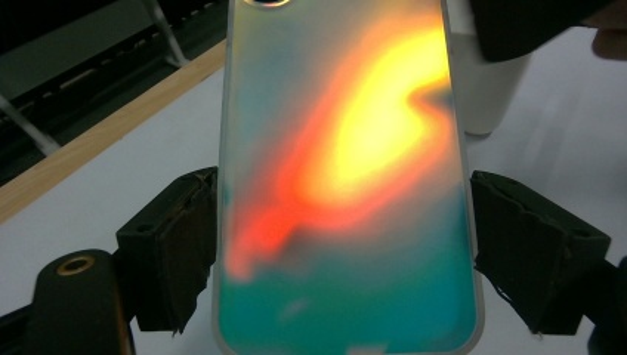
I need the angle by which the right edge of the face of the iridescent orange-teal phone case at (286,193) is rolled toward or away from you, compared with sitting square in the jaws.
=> 2° away
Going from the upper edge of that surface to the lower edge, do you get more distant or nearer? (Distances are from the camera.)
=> Nearer
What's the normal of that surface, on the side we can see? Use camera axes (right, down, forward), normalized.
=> x=0.03, y=-0.19, z=-0.98
